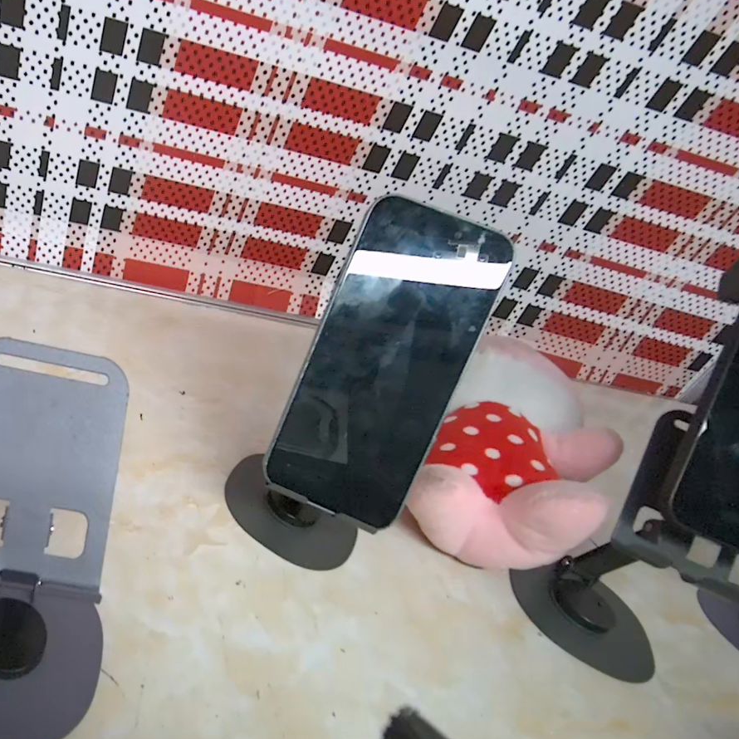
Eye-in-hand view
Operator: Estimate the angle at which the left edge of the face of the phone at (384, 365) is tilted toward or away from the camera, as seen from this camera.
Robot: toward by 16°
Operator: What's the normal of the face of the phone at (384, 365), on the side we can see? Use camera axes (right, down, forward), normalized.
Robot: (0.25, 0.02, -0.97)
